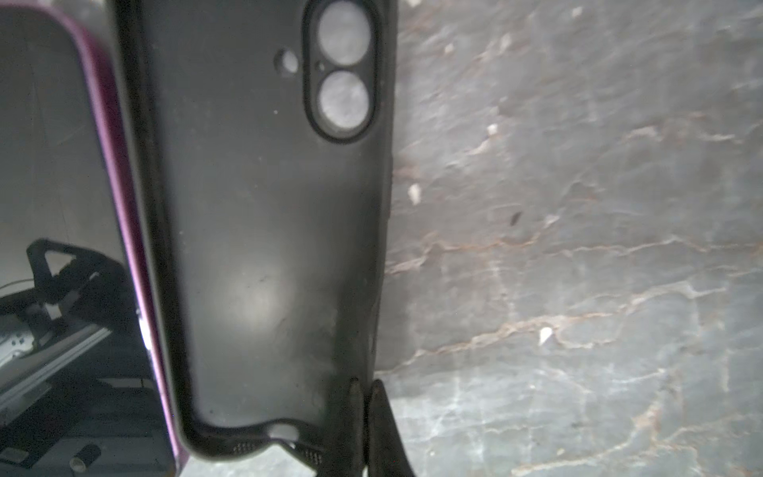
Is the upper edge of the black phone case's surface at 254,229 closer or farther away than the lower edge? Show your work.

Normal (right, down, forward): [0.10, 0.22, -0.97]
Result: closer

